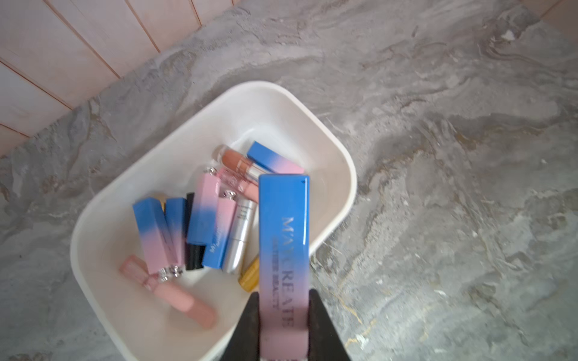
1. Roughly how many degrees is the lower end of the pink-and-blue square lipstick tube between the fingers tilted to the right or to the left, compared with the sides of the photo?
0 deg
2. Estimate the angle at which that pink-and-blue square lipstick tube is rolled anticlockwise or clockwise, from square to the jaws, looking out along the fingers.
0 deg
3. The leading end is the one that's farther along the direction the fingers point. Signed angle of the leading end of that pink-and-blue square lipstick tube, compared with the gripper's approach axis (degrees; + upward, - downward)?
64
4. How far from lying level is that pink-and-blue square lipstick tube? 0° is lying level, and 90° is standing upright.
15 deg
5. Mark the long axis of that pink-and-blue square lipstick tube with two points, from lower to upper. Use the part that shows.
(284,359) and (284,174)
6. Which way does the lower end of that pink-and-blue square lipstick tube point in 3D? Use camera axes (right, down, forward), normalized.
(0.00, 1.00, 0.00)
